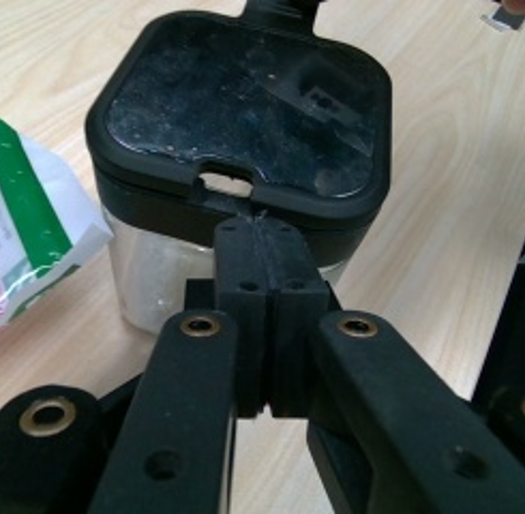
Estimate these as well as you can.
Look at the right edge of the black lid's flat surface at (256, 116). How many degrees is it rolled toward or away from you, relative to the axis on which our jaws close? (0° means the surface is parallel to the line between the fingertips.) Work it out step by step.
Normal (right, down, forward): x=0.22, y=-0.54, z=-0.81
Line between the fingertips: x=1.00, y=0.00, z=0.09
Result: 9° away from me
